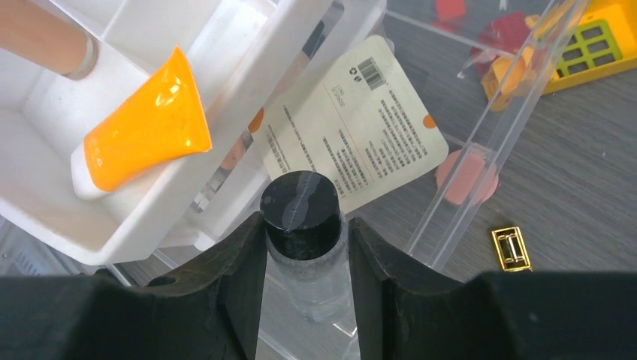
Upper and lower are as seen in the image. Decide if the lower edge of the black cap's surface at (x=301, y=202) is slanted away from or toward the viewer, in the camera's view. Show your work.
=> Normal (right, down, forward): x=-0.14, y=-0.63, z=-0.76
Result: toward
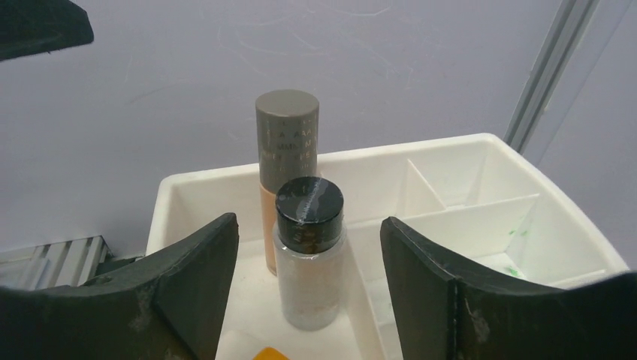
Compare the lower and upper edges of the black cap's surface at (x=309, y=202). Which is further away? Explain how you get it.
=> Normal (right, down, forward): x=-0.05, y=-0.75, z=-0.66
Result: upper
